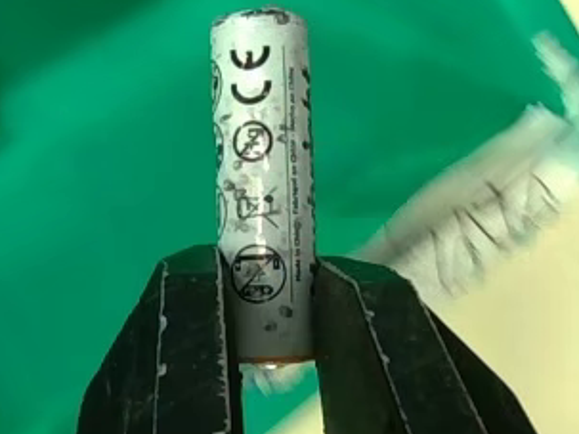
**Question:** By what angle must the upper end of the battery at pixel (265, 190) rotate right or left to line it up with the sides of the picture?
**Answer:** Turn it 3° right

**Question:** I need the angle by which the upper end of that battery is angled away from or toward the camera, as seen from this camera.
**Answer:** 6° away from the camera

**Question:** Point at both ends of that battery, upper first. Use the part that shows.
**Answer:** (256, 9) and (274, 364)

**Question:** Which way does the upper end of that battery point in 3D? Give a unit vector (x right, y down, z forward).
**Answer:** (-0.05, -1.00, 0.07)

